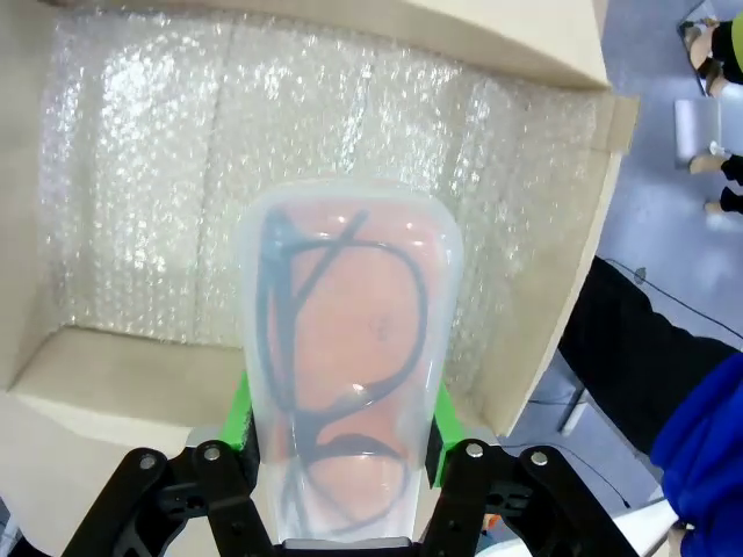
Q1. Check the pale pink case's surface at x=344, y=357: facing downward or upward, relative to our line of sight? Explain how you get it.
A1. Normal (right, down, forward): x=0.09, y=0.25, z=-0.97
Result: down

